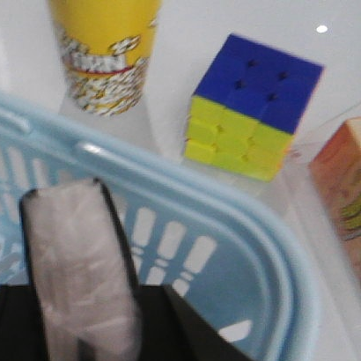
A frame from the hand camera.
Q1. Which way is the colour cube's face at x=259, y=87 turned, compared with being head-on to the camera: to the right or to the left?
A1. Right.

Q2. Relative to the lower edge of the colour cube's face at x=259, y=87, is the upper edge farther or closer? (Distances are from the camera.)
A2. Farther.

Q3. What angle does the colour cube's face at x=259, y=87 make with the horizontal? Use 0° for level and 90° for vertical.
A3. 0°.

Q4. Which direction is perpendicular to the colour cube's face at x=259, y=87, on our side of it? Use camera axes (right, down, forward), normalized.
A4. (0.17, -0.49, -0.85)

